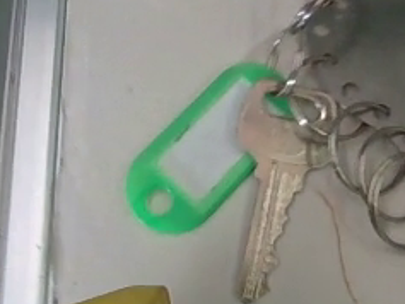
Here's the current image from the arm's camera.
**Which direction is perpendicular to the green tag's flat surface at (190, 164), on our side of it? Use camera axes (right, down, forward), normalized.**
(-0.06, -0.22, -0.97)

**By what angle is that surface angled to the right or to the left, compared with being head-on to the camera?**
4 degrees to the left

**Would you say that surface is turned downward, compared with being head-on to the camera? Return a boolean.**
False

